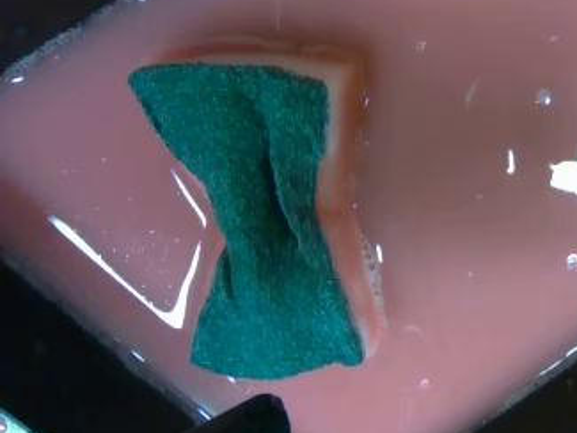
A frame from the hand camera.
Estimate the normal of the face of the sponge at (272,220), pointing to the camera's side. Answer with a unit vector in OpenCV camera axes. x=-0.39, y=0.31, z=-0.87
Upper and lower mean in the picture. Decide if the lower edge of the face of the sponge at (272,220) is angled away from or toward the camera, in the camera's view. Away from the camera.
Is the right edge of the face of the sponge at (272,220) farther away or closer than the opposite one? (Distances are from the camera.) Closer.
